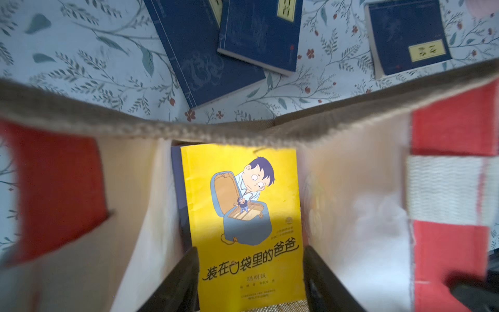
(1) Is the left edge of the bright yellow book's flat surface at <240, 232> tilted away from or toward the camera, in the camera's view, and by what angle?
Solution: 6° toward
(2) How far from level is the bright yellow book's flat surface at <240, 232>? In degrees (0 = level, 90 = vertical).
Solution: 6°
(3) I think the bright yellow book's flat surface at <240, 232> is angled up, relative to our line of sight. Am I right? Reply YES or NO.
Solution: NO
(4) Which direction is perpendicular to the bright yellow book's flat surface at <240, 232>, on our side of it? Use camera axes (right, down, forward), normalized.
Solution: (0.14, 0.13, -0.98)
